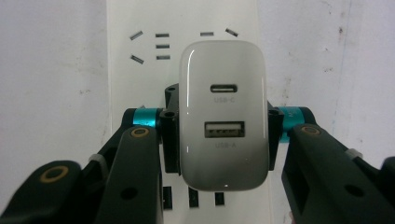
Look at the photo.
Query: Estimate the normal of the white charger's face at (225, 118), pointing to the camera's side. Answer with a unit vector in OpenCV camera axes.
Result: [0.01, -0.02, -1.00]
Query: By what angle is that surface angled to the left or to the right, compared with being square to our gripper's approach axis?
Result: 0°
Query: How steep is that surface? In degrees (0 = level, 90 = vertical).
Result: 4°
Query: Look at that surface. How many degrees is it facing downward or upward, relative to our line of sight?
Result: 0°
